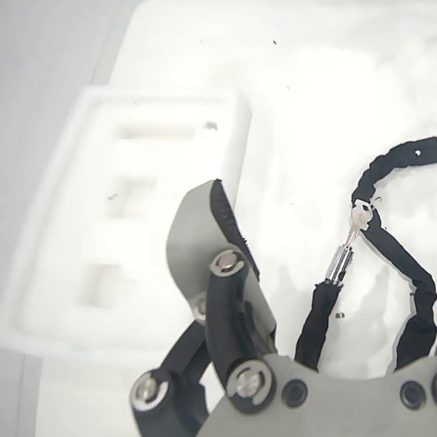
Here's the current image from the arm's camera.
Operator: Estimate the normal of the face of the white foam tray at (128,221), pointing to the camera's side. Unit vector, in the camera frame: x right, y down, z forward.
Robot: x=-0.35, y=-0.32, z=-0.88
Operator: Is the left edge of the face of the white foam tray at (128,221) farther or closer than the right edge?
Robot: farther
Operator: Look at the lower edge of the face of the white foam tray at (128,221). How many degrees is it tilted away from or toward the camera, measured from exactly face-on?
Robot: 22 deg toward
